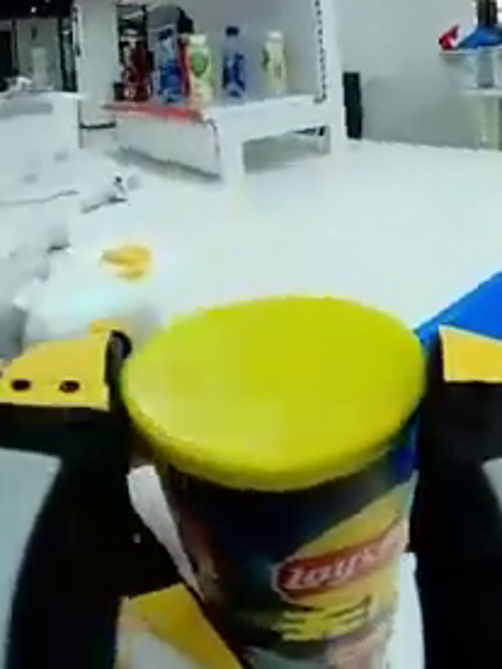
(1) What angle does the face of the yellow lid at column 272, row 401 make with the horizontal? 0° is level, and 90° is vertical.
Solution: 7 deg
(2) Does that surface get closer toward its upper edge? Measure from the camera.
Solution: Nope
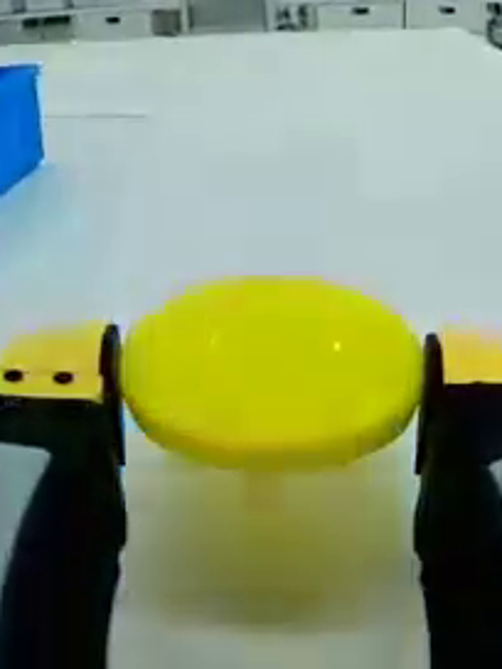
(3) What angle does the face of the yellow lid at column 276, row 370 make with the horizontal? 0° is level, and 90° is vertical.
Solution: 6 deg
